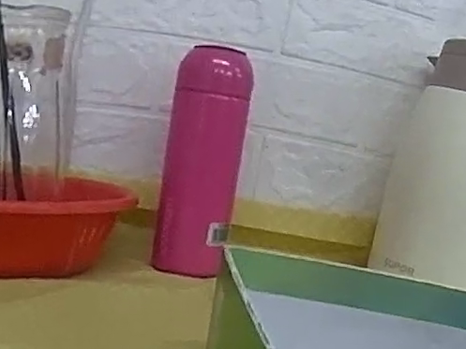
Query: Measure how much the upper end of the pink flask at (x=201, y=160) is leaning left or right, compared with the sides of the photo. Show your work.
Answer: Ends: upper (x=221, y=46); lower (x=183, y=275)
Result: 9 degrees right.
